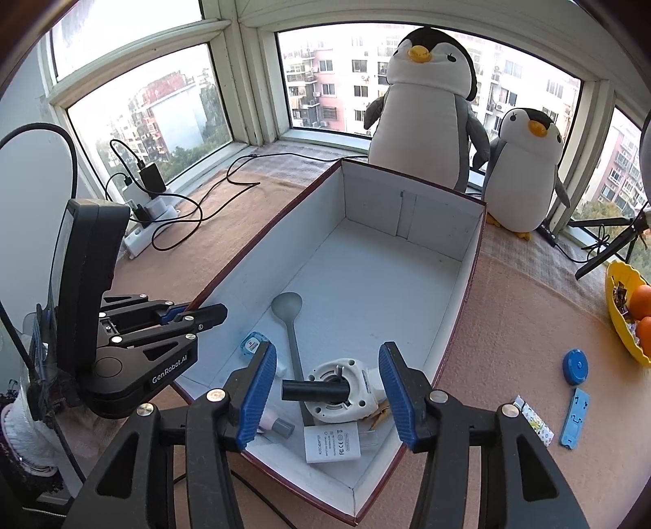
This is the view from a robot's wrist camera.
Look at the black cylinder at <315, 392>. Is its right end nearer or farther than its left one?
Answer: Farther
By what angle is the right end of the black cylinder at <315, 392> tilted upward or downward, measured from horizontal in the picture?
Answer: 2° down
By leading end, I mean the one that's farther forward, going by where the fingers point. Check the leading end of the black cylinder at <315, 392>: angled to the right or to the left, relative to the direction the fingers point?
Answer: Right
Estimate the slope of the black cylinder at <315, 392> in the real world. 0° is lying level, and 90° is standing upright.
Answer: 25°
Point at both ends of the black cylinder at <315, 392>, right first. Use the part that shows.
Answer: <349, 392> and <281, 390>
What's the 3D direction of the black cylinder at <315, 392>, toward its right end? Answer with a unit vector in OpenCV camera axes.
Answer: x=0.94, y=0.19, z=0.30
